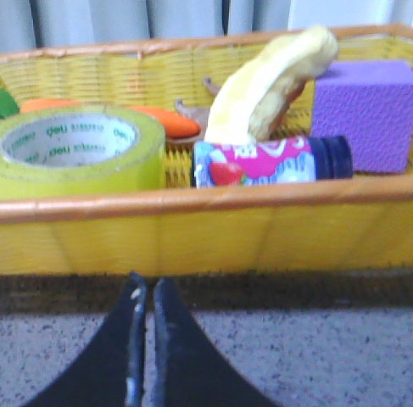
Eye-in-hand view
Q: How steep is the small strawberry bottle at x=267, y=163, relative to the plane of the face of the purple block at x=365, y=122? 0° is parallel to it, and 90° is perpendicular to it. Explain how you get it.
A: Ends: right x=352, y=156; left x=191, y=168
Axis, left to right (right, down, forward): (1.00, -0.07, 0.00)
Other normal: (-0.21, 0.50, -0.84)
Result: 14°
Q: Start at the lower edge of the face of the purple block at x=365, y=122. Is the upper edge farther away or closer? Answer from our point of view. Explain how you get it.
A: Normal (right, down, forward): (-0.21, 0.50, -0.84)
Result: closer
